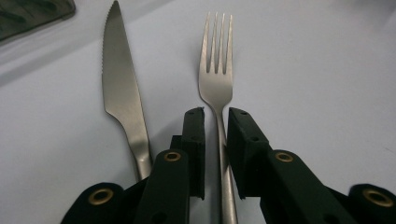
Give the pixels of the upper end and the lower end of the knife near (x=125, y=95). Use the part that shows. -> (x=103, y=0) and (x=145, y=178)
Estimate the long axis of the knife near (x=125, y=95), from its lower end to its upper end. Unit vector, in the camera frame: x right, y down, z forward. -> [-0.33, -0.86, 0.38]
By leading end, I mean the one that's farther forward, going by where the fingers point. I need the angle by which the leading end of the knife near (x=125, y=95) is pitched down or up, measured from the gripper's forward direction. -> 48 degrees up
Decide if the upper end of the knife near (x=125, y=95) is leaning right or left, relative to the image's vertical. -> Left
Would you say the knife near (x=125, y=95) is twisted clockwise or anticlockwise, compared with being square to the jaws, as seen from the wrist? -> Anticlockwise
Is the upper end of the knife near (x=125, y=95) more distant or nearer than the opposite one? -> More distant
